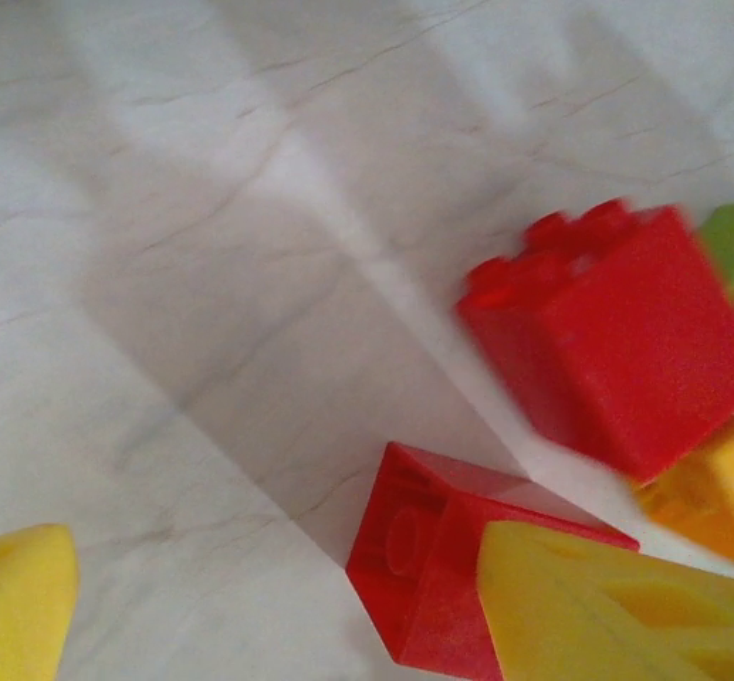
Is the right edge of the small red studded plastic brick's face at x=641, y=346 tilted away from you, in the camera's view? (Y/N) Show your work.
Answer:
Normal (right, down, forward): (0.27, 0.08, -0.96)
Result: Y
